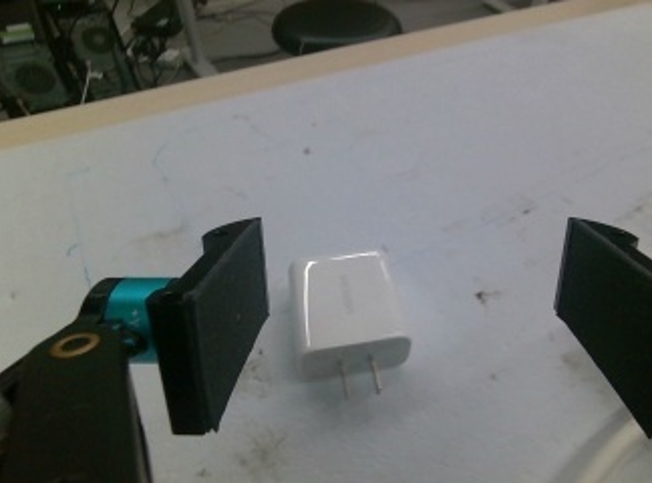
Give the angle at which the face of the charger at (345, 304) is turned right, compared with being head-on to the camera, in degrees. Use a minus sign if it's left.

2

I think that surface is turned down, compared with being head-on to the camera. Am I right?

no

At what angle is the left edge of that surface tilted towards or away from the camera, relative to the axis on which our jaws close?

4° towards the camera

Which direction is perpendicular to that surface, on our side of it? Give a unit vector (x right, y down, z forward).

(-0.01, -0.72, -0.69)

